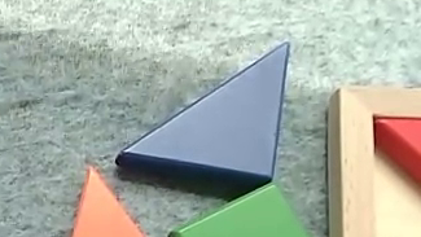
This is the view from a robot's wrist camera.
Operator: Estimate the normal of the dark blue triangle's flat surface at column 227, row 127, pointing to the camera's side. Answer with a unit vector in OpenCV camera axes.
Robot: [0.23, -0.45, -0.86]
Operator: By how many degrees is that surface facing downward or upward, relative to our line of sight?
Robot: up by 27°
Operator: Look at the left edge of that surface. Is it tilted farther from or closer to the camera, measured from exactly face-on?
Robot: closer
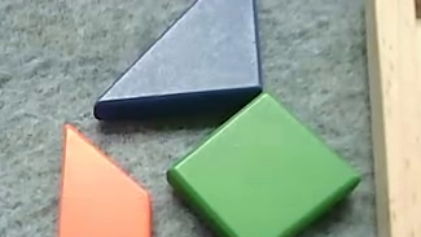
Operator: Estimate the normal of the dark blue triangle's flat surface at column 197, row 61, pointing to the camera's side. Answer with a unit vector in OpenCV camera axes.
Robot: [0.03, -0.50, -0.86]
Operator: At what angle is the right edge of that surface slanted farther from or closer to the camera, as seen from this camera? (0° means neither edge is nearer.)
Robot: farther by 1°
